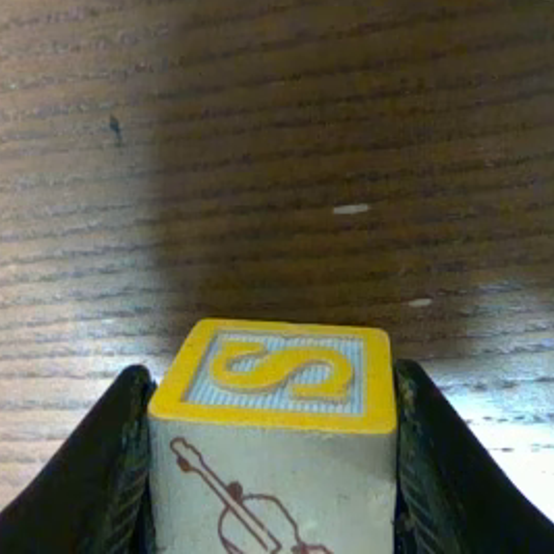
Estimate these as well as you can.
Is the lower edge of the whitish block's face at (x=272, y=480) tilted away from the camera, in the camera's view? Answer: yes
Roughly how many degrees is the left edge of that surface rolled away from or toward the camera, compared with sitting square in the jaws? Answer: away by 5°
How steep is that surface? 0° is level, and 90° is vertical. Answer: 4°
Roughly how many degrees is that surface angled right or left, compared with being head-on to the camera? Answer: left by 6°
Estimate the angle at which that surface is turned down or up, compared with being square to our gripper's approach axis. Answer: up by 15°
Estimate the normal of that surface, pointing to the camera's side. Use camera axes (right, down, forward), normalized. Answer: [-0.07, 0.31, -0.95]
